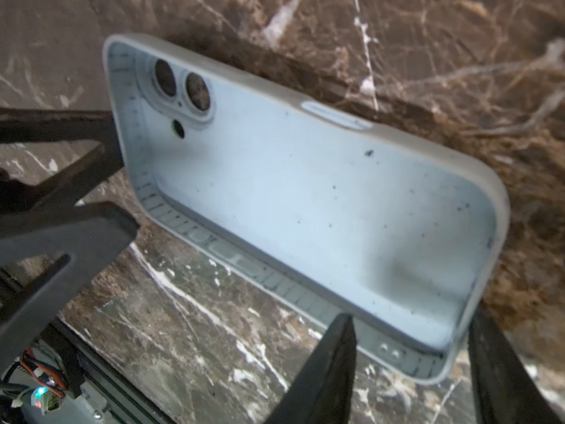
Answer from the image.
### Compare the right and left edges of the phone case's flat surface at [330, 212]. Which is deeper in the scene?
the left edge

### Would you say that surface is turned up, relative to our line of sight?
no

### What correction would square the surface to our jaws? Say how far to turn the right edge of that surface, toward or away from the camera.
turn it 23 degrees away from the camera

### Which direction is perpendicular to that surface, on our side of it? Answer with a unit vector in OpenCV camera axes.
(-0.67, 0.45, -0.59)

